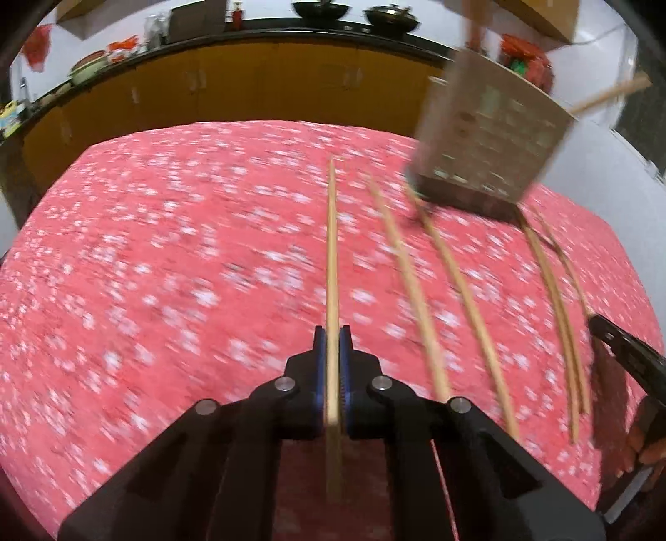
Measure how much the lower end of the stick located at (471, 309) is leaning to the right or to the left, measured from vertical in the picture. Right by 24 degrees
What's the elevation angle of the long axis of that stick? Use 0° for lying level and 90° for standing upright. 1 degree
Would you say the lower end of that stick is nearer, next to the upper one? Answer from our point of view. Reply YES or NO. YES
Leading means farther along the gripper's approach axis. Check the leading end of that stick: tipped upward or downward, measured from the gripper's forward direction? Up
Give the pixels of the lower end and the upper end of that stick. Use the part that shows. (516, 442) and (403, 184)
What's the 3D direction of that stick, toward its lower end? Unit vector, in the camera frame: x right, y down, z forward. [0.18, 0.80, -0.57]
